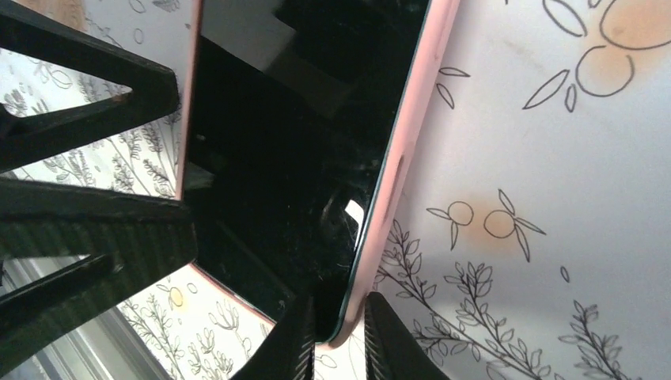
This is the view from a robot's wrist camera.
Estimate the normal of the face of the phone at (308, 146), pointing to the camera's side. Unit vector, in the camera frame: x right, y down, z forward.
x=-0.50, y=0.15, z=-0.85
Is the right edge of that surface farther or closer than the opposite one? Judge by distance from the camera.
closer
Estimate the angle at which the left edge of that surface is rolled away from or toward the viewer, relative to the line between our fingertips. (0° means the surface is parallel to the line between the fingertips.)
away by 28°
